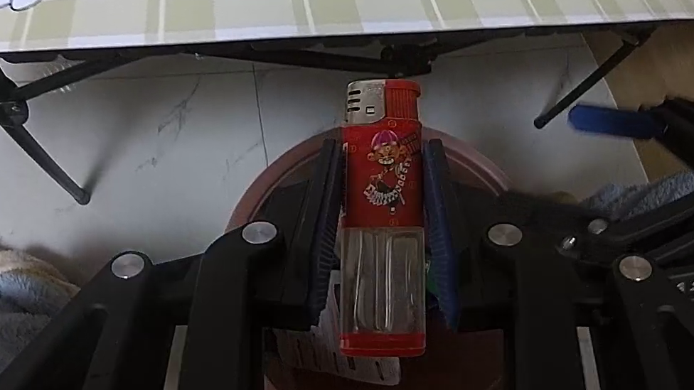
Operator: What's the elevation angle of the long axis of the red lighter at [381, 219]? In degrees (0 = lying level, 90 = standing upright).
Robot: 3°.
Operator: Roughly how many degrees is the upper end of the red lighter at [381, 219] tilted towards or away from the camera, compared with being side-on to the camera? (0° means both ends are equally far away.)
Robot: 9° away.
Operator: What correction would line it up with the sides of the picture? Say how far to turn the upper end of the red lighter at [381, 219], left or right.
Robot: Turn it 2° right.
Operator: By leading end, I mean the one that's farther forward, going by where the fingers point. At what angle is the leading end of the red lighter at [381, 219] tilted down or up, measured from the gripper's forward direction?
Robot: 43° up.
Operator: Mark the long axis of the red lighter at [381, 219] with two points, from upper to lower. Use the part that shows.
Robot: [377, 79] and [384, 357]
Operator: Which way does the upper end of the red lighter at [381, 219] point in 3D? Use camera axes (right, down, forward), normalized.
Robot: (0.00, -0.98, 0.20)
